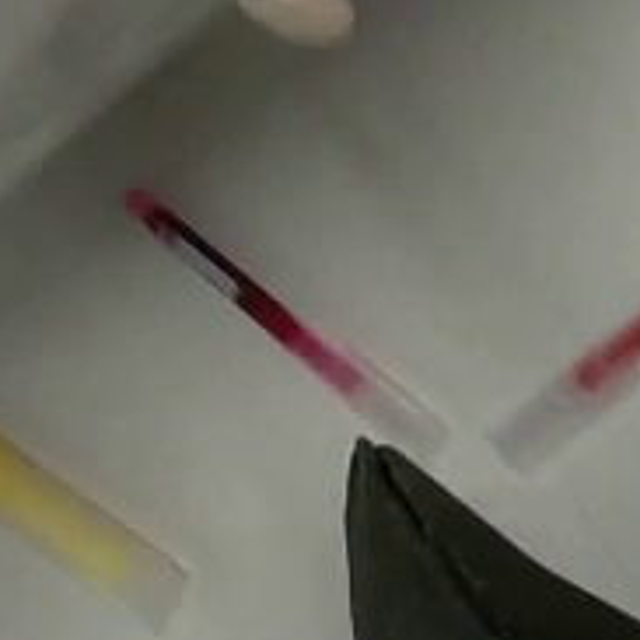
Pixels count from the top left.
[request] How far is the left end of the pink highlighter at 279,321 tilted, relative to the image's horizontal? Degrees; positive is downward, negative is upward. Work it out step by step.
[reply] Ends: left 125,196; right 436,449
Result: -39
